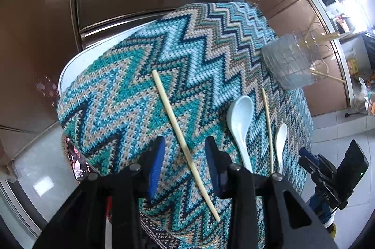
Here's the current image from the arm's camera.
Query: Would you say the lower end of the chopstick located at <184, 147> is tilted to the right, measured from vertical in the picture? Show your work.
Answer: Ends: lower <218, 222>; upper <154, 69>
Result: Yes
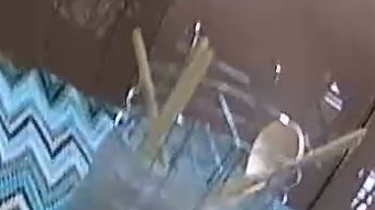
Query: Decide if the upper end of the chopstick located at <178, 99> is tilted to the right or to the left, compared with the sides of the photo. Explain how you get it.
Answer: Ends: upper <212, 43>; lower <143, 154>
Result: To the right
